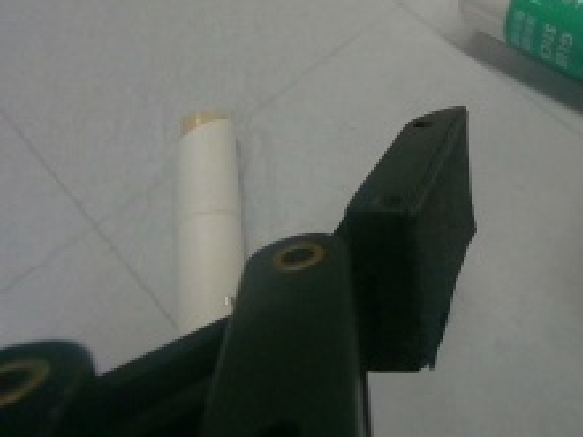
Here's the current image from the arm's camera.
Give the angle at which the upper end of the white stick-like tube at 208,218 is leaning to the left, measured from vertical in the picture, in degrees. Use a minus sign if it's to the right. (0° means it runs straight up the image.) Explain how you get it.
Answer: Ends: upper 206,112; lower 210,329
Result: 1
